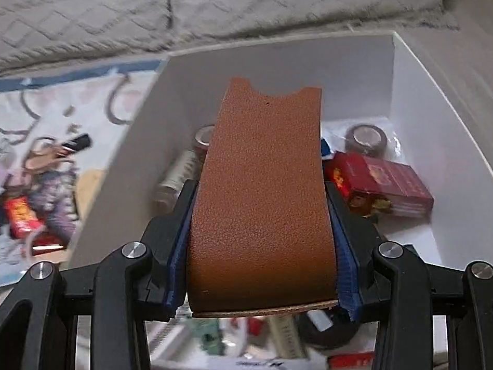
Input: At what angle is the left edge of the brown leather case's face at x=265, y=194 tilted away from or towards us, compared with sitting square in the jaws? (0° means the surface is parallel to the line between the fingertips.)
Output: away by 1°
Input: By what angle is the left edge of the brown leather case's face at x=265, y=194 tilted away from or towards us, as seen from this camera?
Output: 0°
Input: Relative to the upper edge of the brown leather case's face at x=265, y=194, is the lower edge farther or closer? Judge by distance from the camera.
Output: closer
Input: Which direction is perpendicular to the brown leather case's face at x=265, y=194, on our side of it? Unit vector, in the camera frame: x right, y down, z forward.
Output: [-0.04, -0.62, -0.79]
